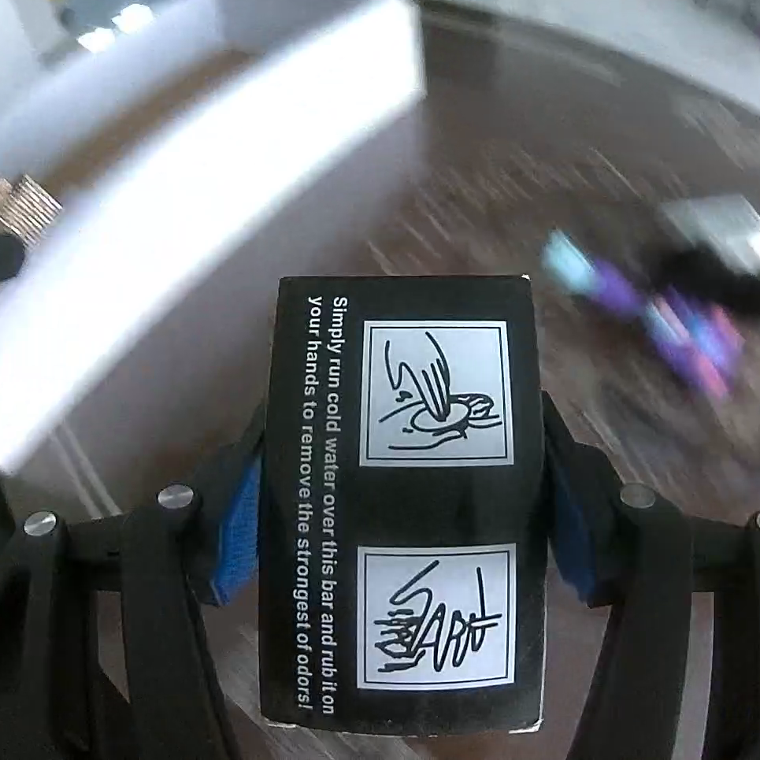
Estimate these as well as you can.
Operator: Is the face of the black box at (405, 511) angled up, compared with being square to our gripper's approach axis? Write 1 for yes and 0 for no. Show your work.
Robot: Normal (right, down, forward): [-0.06, -0.24, -0.97]
Fingers: [0.04, -0.46, 0.89]
Result: 1
